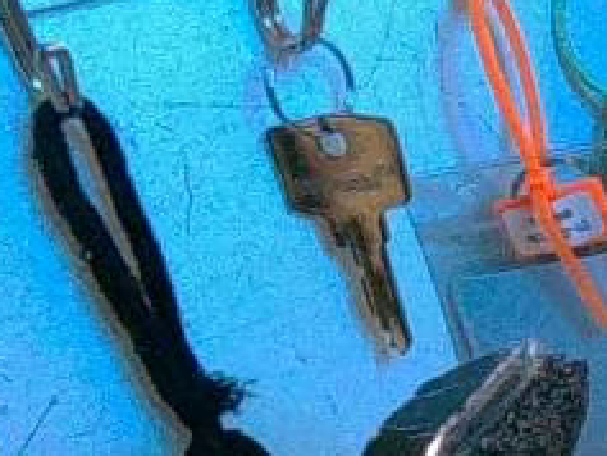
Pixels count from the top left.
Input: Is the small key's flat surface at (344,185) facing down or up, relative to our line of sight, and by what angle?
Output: down by 20 degrees
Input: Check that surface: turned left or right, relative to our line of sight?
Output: right
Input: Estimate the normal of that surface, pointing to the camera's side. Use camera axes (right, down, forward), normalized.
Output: x=0.19, y=0.36, z=-0.91
